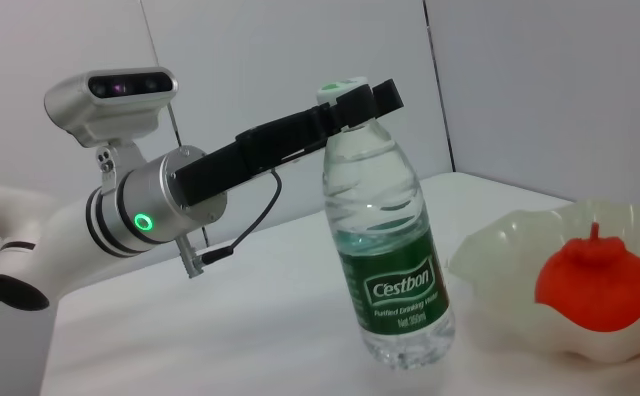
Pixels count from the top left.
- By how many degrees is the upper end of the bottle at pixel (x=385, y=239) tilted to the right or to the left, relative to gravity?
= 2 degrees left.
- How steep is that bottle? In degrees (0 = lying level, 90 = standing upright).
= 87 degrees.
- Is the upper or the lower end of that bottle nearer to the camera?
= Upper.
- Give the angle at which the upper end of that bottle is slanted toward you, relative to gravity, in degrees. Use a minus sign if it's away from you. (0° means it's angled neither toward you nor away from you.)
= -3
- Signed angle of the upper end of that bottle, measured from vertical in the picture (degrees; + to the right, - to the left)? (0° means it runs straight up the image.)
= -13
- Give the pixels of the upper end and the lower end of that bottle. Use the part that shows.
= (x=357, y=121) and (x=415, y=367)
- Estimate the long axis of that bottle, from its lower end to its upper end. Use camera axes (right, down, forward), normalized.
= (-0.24, -0.95, -0.22)
